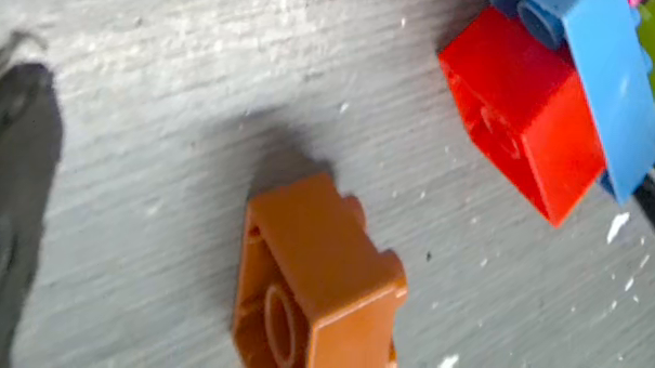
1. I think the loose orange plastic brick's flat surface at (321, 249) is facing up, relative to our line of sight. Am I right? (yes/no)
Yes
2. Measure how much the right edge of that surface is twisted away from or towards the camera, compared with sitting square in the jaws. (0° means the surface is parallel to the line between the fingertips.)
Away by 7°
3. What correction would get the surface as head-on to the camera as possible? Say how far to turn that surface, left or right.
Turn it left by 8°
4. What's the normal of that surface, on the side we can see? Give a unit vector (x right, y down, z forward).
[0.10, -0.79, -0.60]
